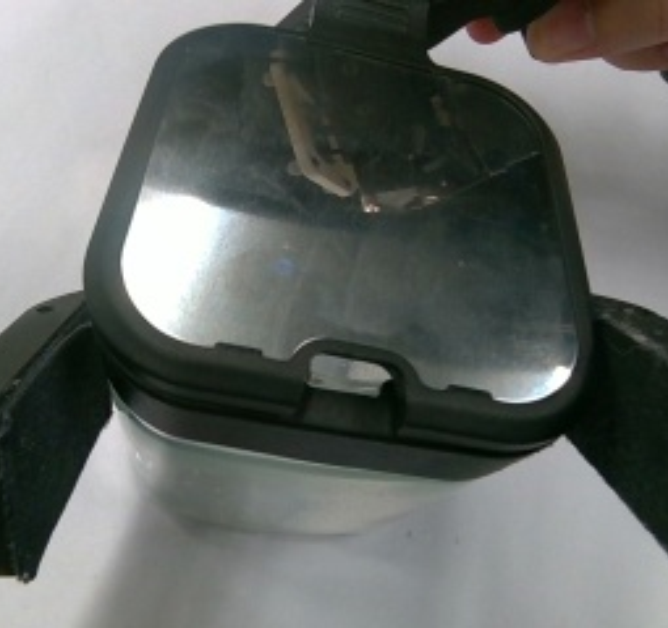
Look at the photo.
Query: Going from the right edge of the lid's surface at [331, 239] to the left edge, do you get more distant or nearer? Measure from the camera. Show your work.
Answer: Normal (right, down, forward): (0.24, -0.46, -0.86)
Result: Nearer.
